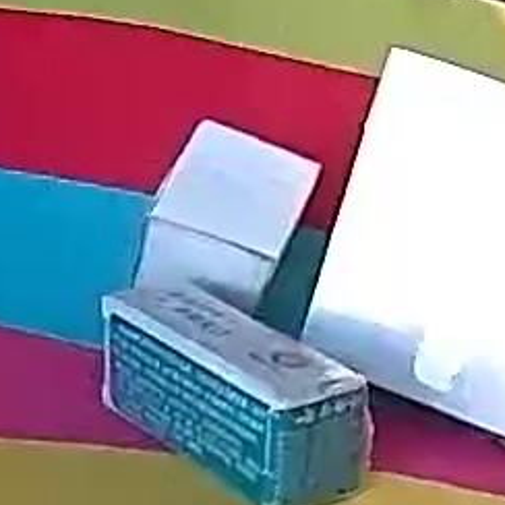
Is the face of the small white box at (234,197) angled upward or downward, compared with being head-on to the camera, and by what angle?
upward by 36°

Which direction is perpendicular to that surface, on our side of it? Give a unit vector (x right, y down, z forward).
[0.17, -0.54, -0.83]

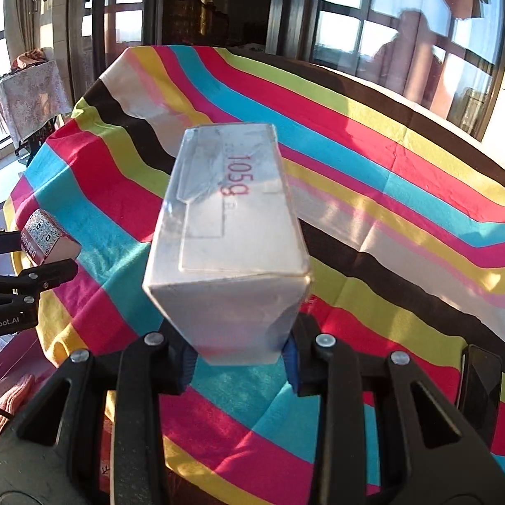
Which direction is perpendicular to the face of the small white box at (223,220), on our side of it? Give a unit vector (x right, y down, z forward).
[-0.02, -0.51, -0.86]

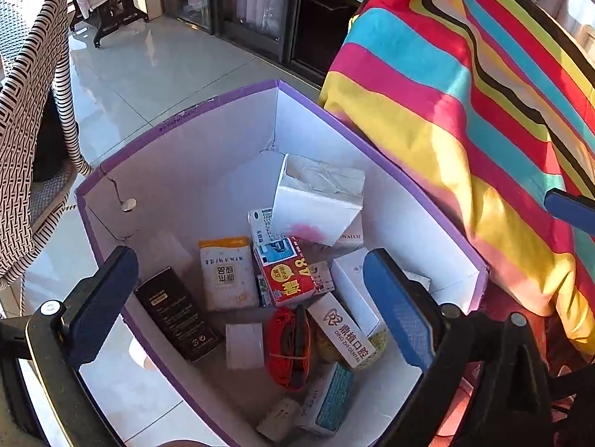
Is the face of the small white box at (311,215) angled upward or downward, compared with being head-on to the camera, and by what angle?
downward by 60°

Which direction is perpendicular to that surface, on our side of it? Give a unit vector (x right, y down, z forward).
[-0.21, 0.86, -0.46]

